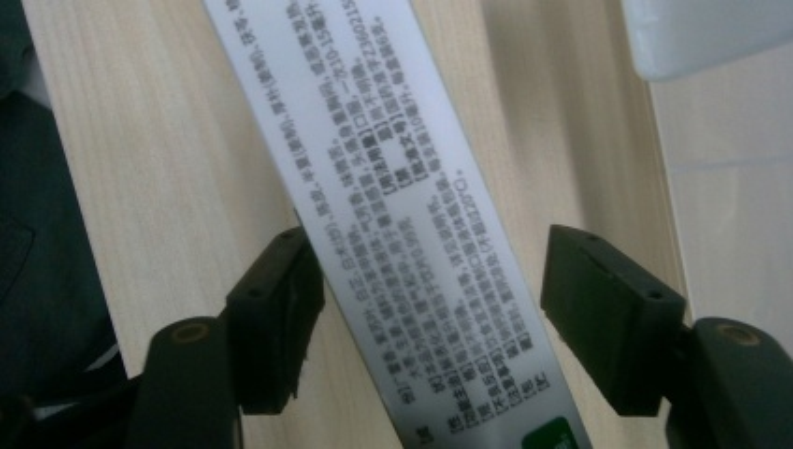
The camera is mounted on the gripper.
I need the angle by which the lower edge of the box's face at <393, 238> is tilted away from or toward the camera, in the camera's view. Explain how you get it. Normal (right, down, forward): x=0.06, y=0.08, z=-1.00
Result: 7° away
